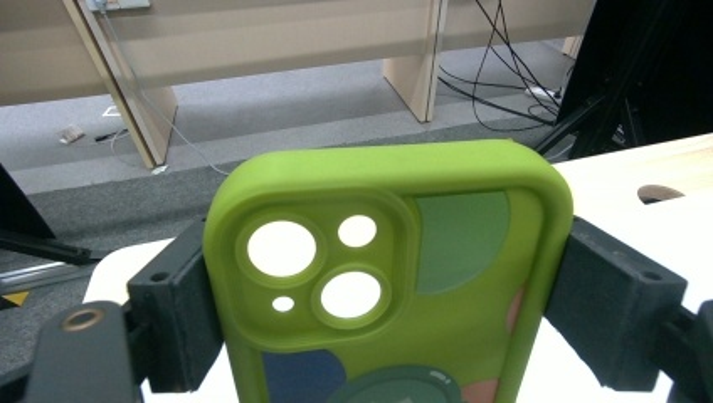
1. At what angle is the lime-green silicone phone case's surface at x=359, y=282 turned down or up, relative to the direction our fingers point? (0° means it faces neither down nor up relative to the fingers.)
Down by 4 degrees
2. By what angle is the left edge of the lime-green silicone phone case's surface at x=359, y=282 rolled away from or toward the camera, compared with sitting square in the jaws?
Toward the camera by 6 degrees
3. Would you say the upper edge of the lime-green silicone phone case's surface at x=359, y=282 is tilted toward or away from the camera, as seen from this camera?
Toward the camera
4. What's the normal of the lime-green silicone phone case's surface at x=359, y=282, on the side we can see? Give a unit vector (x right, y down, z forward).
(0.11, 0.37, -0.92)
